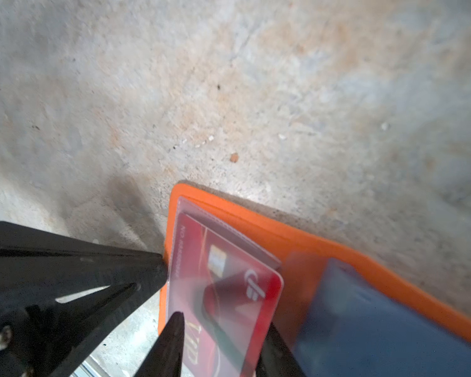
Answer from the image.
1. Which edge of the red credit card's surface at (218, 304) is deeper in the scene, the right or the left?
Left.
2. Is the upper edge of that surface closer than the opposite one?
Yep.
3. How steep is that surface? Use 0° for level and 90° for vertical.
15°.
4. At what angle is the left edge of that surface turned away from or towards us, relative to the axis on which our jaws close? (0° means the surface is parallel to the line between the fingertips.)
Away by 42°.
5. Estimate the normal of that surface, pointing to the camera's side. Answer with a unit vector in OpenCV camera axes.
x=-0.59, y=0.10, z=-0.80
